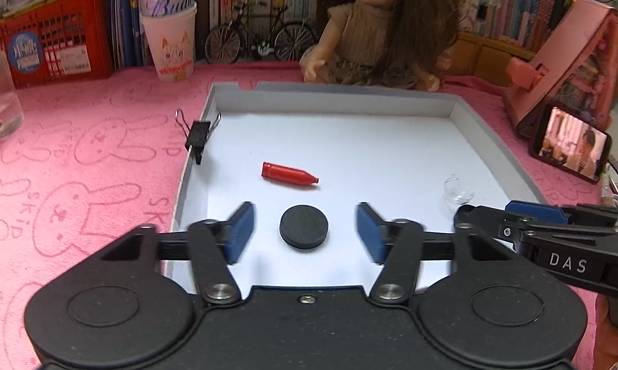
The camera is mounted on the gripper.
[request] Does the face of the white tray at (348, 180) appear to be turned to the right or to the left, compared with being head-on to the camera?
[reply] right
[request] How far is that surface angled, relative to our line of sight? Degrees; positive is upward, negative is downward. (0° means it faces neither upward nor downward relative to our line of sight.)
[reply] 45
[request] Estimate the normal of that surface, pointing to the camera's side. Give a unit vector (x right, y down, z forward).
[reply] x=0.12, y=-0.68, z=-0.72
